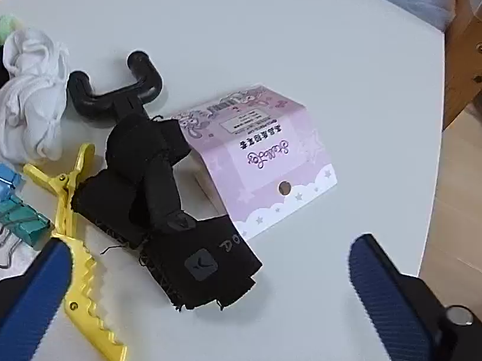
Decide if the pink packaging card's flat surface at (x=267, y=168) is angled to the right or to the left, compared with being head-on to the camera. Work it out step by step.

Normal (right, down, forward): [0.41, -0.04, -0.91]
Result: to the right

